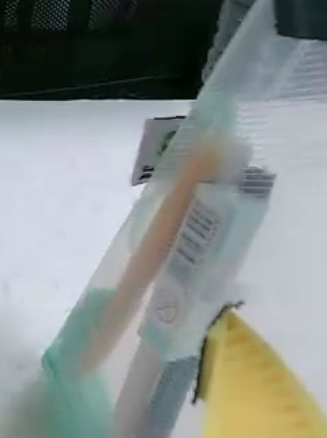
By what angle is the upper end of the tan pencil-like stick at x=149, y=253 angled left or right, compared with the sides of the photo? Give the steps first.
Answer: Ends: upper x=214, y=131; lower x=87, y=373
Result: right by 28 degrees
